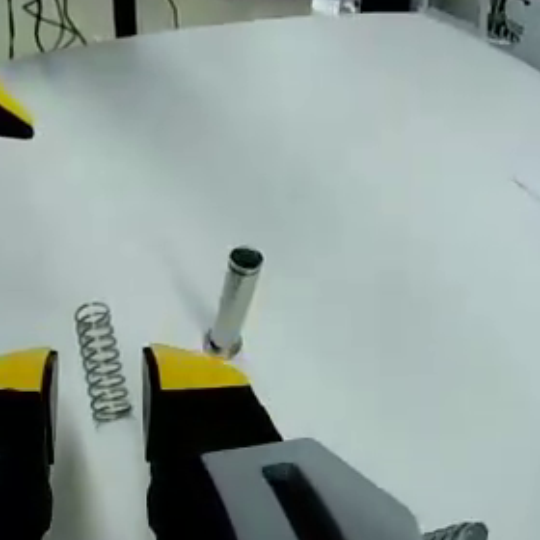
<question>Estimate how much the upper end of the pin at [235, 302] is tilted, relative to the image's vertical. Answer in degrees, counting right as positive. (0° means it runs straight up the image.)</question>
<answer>15</answer>
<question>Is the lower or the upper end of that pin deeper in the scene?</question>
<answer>lower</answer>
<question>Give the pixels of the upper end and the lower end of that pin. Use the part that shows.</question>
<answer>[248, 247] and [219, 355]</answer>
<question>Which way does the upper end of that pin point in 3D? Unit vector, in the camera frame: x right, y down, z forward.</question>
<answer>(0.20, -0.65, -0.74)</answer>
